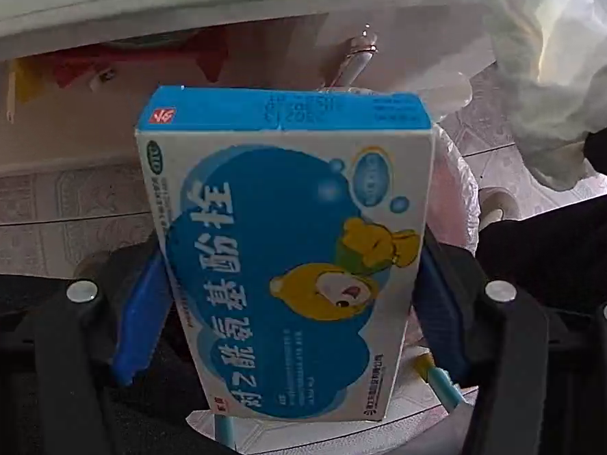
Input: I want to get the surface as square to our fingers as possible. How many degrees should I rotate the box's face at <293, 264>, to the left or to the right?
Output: Turn it 4° right
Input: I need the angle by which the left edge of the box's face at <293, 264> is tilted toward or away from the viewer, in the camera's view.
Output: 4° away
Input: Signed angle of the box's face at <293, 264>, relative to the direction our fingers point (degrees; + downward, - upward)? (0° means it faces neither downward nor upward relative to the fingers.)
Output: 3
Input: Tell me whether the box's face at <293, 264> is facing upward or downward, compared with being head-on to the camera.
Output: Down
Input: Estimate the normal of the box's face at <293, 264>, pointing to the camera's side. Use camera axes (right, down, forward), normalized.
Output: [-0.03, 0.57, -0.82]
